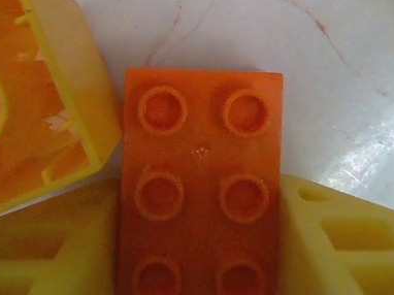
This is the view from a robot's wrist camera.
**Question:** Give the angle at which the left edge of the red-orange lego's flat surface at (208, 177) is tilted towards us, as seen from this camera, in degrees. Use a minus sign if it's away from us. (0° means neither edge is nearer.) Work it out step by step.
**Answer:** Normal (right, down, forward): [0.04, 0.17, -0.98]
Result: 4

